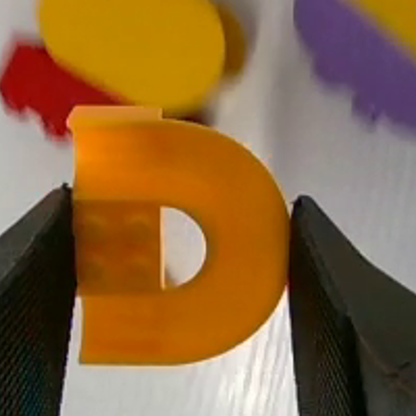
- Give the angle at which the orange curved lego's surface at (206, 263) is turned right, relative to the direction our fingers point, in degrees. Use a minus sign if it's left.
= 6
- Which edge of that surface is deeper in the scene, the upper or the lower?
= lower
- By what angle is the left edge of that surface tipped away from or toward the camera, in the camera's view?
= 4° toward
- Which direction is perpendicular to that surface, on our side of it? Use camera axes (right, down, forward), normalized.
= (0.06, 0.35, -0.94)
